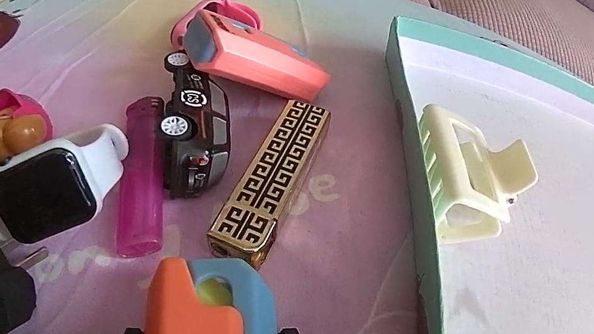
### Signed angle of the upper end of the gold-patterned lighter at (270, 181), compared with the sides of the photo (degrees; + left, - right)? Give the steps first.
Ends: upper (314, 103); lower (224, 260)
Result: -30

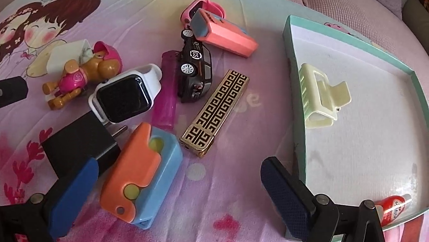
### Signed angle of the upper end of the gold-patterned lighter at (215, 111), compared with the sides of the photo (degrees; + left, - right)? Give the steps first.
Ends: upper (240, 72); lower (189, 150)
Result: -33

